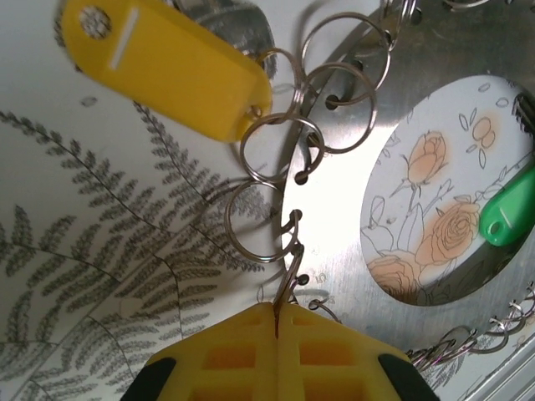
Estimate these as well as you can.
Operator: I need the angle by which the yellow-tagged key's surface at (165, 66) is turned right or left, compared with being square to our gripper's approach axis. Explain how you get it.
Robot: Normal (right, down, forward): [0.23, 0.33, -0.92]
Fingers: [0.01, -0.43, 0.90]
Result: right by 14°
